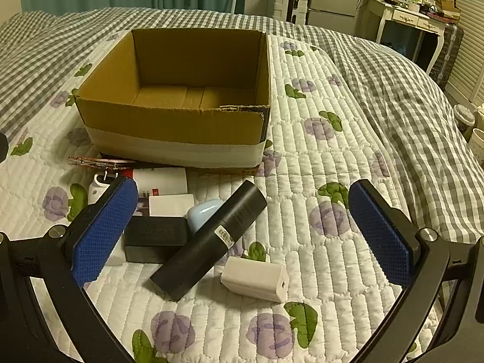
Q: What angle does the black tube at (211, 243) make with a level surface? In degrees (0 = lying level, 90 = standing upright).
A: 1°.
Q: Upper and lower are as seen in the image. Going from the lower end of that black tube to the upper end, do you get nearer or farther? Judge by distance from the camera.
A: Farther.
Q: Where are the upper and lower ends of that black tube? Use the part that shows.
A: (260, 189) and (160, 293)
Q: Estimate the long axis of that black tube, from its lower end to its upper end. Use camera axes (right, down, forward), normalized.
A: x=0.60, y=-0.64, z=0.49
